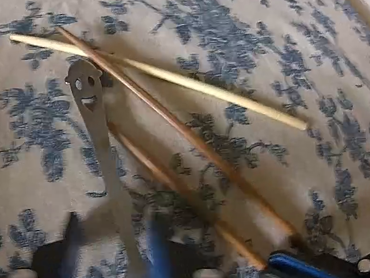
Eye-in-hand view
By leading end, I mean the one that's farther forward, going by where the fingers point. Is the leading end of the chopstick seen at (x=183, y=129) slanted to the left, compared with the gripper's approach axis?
Yep
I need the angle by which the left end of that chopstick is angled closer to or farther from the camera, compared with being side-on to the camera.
Farther by 6 degrees
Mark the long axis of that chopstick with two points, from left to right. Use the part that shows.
(x=58, y=27) and (x=298, y=240)
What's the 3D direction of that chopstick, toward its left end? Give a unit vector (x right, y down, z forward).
(-0.75, -0.66, 0.05)
